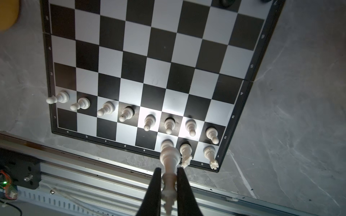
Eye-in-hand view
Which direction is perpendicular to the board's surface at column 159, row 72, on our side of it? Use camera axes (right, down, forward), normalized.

(-0.04, 0.31, -0.95)

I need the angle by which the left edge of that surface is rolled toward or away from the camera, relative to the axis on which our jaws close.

away by 4 degrees

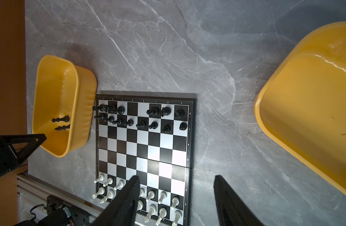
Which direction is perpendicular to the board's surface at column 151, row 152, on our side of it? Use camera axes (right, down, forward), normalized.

(-0.34, 0.08, -0.94)

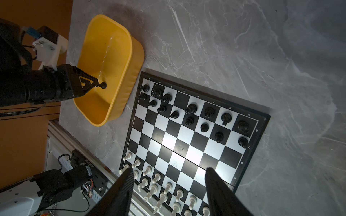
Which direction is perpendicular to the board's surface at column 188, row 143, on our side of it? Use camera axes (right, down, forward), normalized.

(-0.39, 0.09, -0.92)

